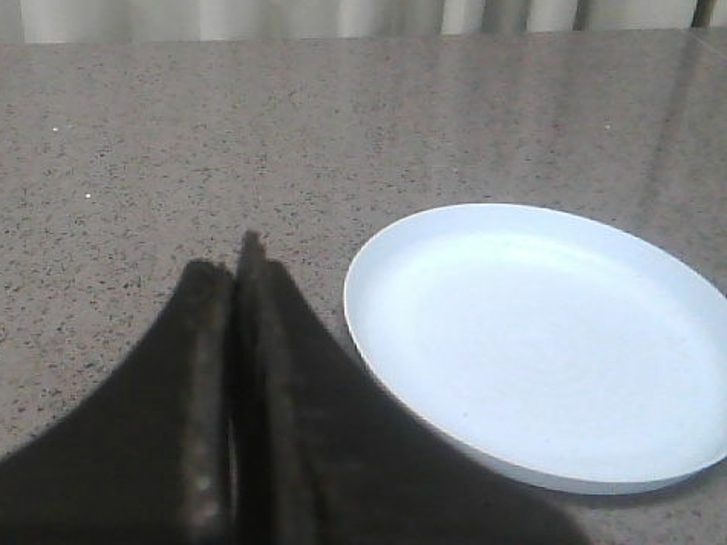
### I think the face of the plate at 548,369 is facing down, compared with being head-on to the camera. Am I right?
no

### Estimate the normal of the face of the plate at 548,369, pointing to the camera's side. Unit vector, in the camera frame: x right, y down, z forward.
(0.06, -0.79, -0.61)

